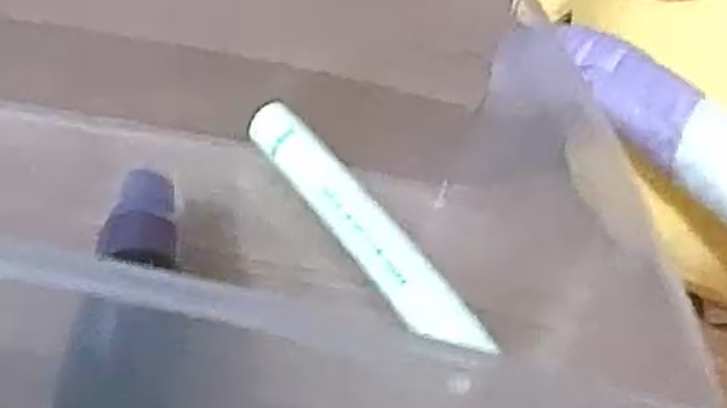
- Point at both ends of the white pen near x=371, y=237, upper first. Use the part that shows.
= x=255, y=112 and x=478, y=369
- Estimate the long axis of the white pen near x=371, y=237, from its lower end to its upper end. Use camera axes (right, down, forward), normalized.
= x=-0.59, y=-0.60, z=0.54
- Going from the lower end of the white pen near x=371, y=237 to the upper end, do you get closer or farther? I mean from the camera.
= farther
